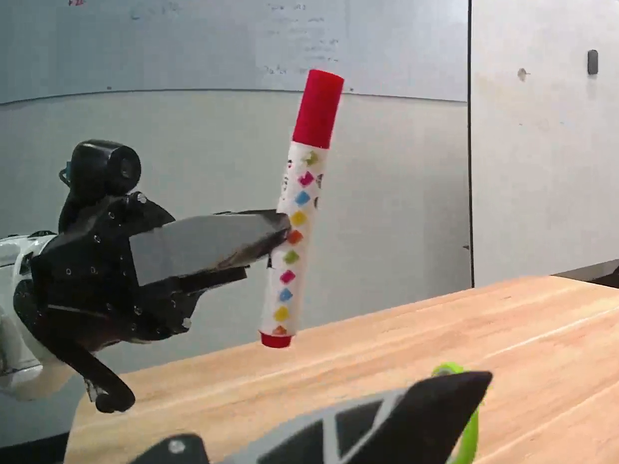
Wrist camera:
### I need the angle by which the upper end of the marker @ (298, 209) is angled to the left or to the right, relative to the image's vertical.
10° to the right

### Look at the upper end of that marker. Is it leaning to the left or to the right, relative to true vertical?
to the right

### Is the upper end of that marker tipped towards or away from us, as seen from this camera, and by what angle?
6° towards us

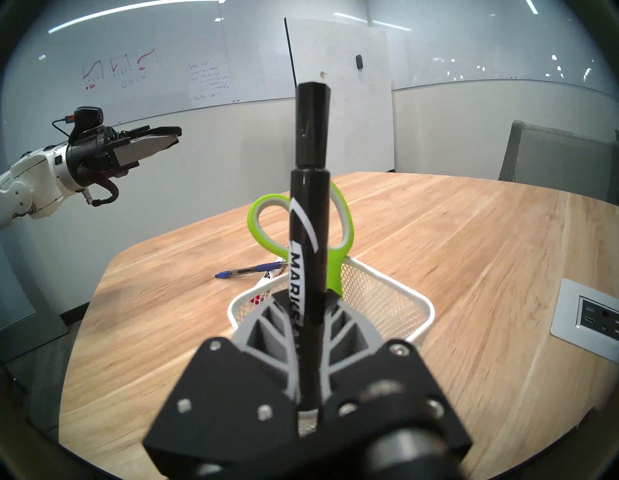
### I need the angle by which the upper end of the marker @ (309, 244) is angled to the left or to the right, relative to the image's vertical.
1° to the right

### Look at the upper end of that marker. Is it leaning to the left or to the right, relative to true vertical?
to the right

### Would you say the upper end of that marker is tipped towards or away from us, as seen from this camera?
towards us

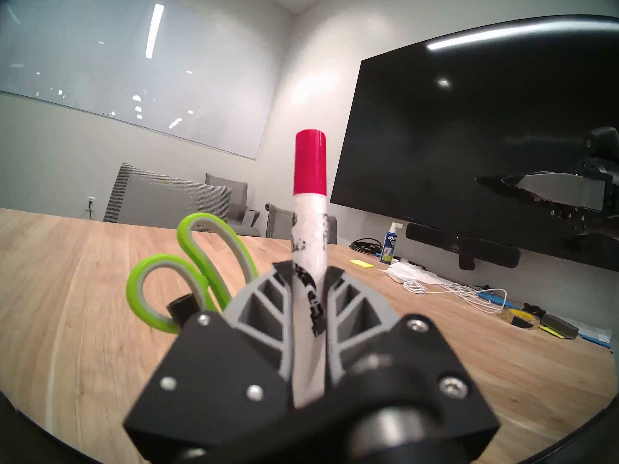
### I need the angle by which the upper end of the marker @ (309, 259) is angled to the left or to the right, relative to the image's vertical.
1° to the left

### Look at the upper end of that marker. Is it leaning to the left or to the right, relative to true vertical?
to the left

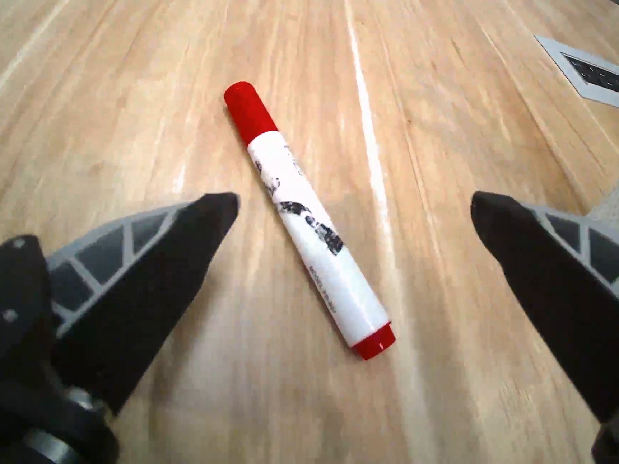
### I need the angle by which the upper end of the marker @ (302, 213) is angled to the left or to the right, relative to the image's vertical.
29° to the left

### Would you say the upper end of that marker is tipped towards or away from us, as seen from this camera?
away from us

